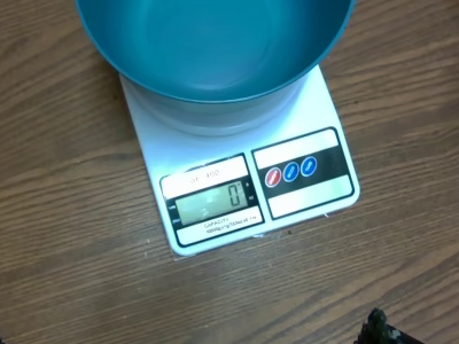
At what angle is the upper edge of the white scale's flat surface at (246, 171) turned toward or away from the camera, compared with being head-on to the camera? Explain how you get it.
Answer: Normal (right, down, forward): x=0.12, y=-0.12, z=-0.99
Result: 7 deg away from the camera
